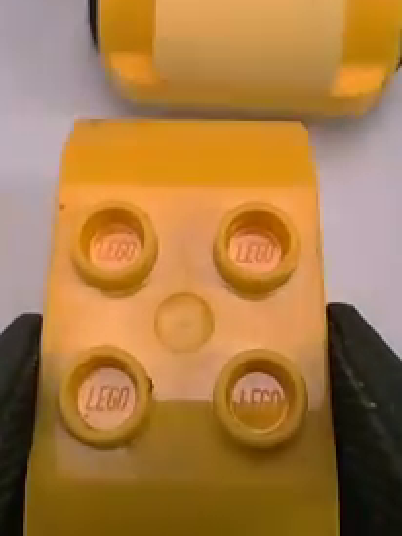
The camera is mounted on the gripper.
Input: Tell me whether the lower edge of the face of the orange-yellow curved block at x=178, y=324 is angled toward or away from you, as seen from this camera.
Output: Toward.
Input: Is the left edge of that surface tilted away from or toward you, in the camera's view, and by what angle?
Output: 2 degrees away.
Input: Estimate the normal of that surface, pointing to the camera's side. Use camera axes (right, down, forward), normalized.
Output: (0.00, -0.24, -0.97)
